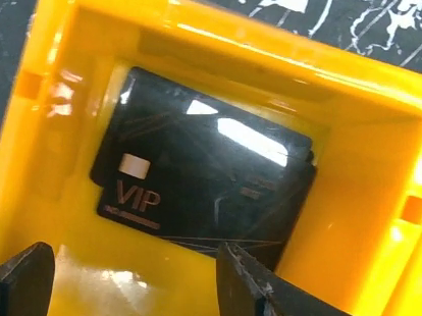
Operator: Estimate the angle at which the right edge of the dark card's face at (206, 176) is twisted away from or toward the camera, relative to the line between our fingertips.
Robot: Toward by 4 degrees.
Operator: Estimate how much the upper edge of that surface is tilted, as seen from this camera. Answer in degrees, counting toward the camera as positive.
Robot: 6
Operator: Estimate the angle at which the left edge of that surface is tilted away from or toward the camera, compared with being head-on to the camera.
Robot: Toward by 4 degrees.
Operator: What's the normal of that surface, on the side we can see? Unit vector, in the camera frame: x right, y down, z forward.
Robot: [0.07, 0.06, -1.00]
